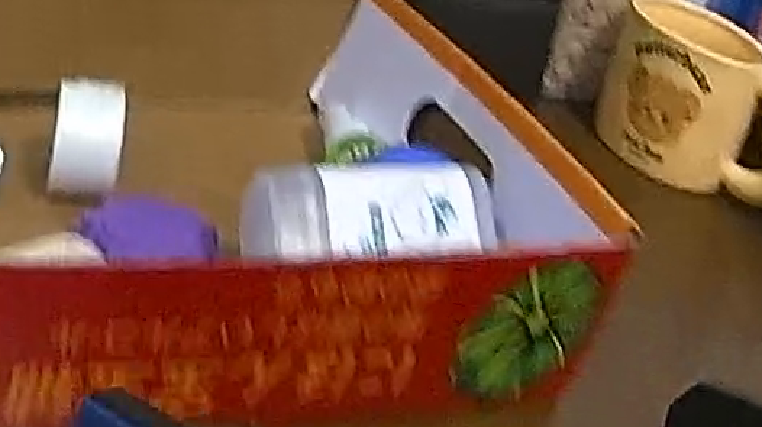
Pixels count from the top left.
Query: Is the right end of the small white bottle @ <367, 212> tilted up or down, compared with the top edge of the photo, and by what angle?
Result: up by 2°
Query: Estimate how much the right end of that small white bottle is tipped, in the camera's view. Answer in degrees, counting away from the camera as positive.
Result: 23
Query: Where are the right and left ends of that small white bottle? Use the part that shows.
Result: <495, 208> and <238, 215>
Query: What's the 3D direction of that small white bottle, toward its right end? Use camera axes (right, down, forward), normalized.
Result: [0.92, -0.02, 0.39]
